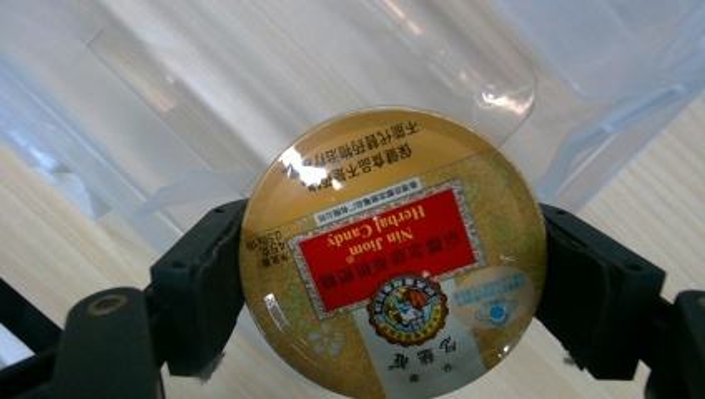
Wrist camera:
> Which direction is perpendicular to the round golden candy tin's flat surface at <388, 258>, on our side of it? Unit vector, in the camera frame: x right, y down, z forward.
x=-0.02, y=0.13, z=-0.99
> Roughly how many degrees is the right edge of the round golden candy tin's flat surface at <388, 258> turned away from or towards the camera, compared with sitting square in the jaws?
towards by 1°
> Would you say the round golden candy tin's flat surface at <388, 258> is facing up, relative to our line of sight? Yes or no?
no
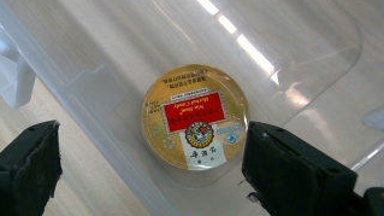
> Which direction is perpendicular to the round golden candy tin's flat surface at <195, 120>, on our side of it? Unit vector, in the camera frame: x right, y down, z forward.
x=0.14, y=-0.10, z=-0.98
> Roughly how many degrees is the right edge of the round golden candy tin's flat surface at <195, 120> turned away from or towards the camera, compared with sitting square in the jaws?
towards by 6°
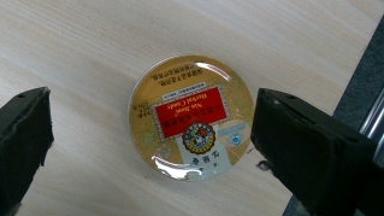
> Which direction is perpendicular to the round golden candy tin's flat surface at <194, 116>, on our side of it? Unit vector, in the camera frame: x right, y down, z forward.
x=0.26, y=0.09, z=-0.96
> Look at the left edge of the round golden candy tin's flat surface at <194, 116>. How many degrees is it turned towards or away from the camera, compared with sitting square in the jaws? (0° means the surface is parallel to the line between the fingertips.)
towards by 1°
